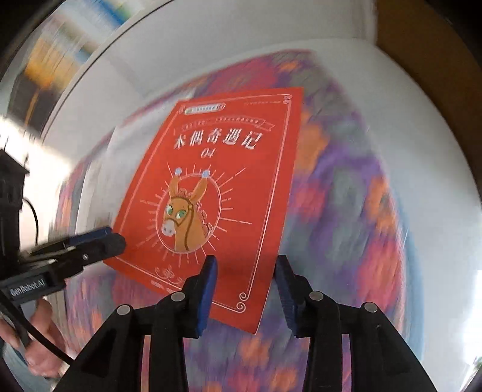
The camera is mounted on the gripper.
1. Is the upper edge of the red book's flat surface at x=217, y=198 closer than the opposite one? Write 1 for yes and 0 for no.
0
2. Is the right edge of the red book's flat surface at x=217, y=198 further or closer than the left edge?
Closer
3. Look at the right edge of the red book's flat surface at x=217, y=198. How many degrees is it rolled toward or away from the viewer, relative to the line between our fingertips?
18° toward
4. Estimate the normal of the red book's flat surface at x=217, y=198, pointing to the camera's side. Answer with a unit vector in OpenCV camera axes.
(-0.32, -0.37, -0.87)
